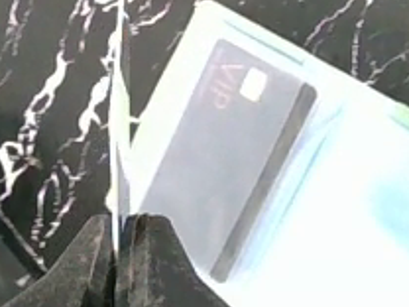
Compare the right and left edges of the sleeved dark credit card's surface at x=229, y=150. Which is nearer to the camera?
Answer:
The right edge.
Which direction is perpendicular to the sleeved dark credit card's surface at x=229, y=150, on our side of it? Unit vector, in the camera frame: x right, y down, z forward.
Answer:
x=-0.61, y=-0.02, z=-0.79
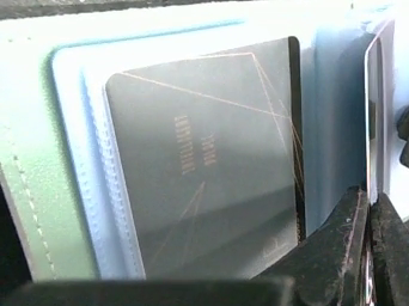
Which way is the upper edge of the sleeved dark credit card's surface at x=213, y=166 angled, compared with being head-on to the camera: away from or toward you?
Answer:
Toward.
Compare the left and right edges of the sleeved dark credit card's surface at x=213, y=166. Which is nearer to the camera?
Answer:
The left edge.
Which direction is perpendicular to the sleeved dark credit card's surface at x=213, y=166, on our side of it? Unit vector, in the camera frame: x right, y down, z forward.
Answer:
x=0.55, y=0.29, z=-0.78
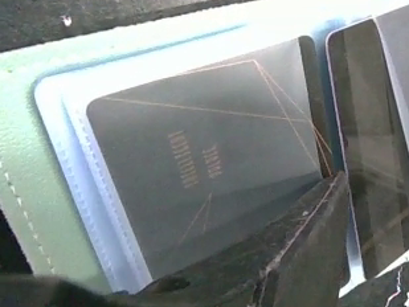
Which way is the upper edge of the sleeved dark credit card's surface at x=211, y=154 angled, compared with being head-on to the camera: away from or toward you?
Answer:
Toward.
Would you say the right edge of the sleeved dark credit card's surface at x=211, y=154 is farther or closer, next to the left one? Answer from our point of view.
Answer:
Farther.
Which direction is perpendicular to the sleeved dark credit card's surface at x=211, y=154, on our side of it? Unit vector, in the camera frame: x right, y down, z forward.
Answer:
x=0.36, y=0.34, z=-0.87
